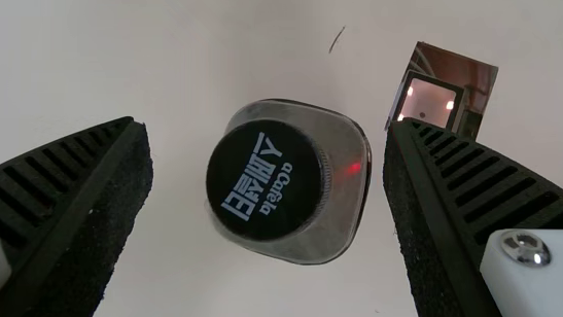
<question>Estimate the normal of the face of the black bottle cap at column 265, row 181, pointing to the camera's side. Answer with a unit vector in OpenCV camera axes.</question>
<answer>x=-0.17, y=-0.04, z=-0.98</answer>
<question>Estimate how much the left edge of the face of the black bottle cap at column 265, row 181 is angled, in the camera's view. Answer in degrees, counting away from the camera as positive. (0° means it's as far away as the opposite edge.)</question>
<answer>12</answer>
